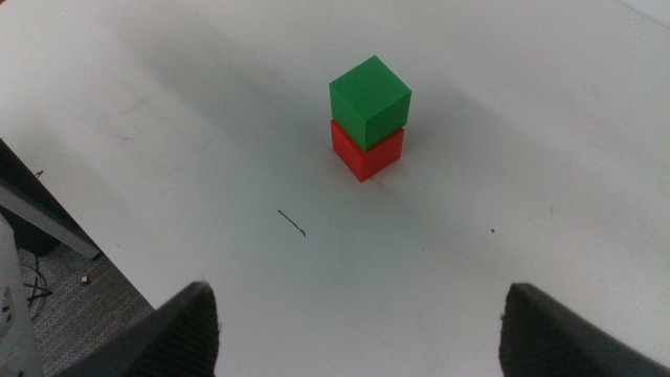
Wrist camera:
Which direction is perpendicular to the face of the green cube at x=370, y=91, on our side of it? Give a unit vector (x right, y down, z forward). x=-0.03, y=-0.44, z=-0.90
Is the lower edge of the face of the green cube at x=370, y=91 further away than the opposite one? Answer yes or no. no
